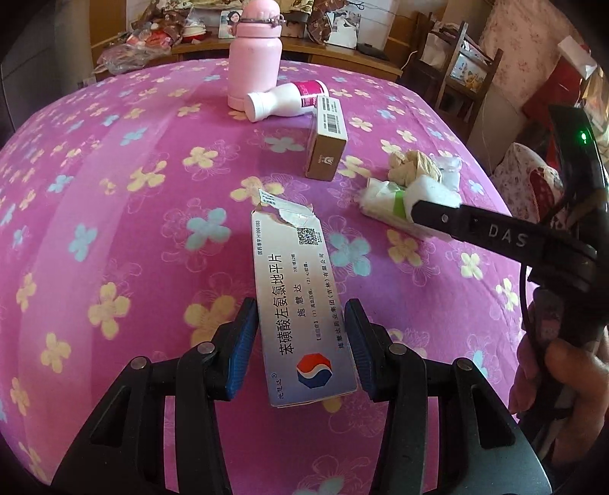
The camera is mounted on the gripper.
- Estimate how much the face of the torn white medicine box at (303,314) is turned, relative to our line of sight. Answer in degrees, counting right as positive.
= 15
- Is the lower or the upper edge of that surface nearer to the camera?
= lower
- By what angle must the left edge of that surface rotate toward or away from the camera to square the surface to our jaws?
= turn it away from the camera by 13 degrees
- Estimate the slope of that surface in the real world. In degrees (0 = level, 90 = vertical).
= 5 degrees
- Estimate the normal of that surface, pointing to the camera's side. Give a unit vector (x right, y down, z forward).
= (0.25, -0.54, -0.80)
